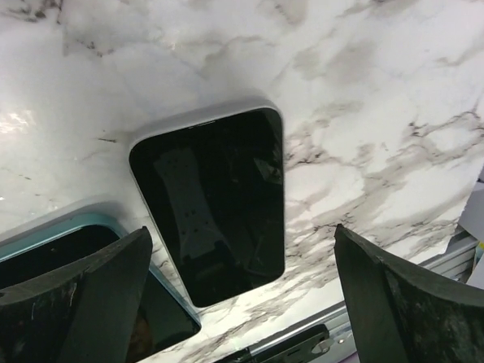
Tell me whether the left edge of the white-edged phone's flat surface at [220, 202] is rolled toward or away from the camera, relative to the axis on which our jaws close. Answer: toward
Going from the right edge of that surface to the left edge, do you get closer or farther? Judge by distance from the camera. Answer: closer
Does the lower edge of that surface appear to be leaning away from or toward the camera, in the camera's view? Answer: away
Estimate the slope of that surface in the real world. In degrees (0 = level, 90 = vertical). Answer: 2°
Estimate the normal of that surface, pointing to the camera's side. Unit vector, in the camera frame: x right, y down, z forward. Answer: (0.37, 0.58, -0.73)
